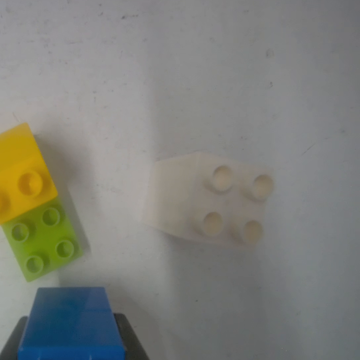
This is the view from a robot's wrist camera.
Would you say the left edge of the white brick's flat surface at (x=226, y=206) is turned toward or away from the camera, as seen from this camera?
toward

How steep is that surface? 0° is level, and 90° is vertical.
3°

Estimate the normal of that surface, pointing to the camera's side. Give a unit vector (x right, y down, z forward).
(0.58, -0.03, -0.82)

